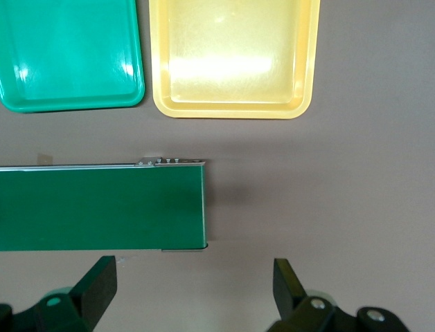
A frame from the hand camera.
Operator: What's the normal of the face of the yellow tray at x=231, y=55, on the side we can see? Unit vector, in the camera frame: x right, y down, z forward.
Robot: x=0.00, y=0.24, z=-0.97
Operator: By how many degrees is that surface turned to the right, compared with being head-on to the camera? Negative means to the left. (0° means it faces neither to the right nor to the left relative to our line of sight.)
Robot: 3
